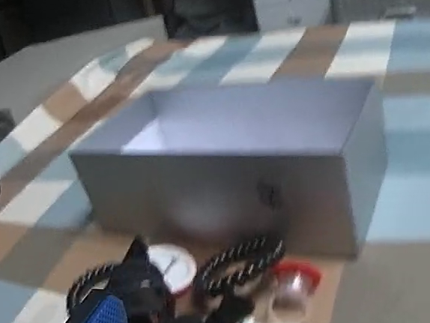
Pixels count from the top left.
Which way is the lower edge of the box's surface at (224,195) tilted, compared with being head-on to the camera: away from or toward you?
Away
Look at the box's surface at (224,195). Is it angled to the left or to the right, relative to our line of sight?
Left
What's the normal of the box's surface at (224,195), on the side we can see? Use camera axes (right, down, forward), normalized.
x=-0.45, y=0.52, z=-0.73
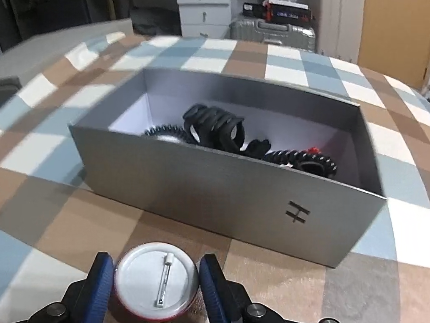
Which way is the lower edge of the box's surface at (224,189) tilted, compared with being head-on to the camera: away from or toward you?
Away
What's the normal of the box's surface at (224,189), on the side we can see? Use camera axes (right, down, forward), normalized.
x=-0.31, y=0.60, z=-0.74
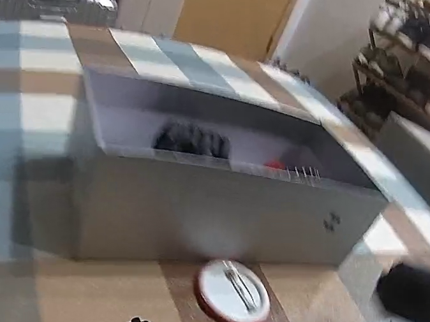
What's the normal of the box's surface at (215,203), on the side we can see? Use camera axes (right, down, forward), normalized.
x=0.32, y=0.56, z=-0.76
